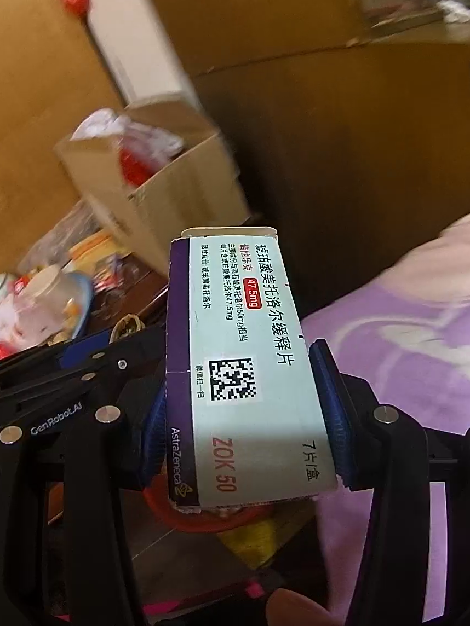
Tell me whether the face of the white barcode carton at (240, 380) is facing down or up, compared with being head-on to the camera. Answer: Up.
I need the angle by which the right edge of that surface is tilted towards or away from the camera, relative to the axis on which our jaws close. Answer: Away by 3°.
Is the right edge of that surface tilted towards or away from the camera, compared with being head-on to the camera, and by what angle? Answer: Away by 3°.
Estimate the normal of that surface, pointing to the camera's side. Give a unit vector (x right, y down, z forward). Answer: x=0.03, y=-0.60, z=-0.80
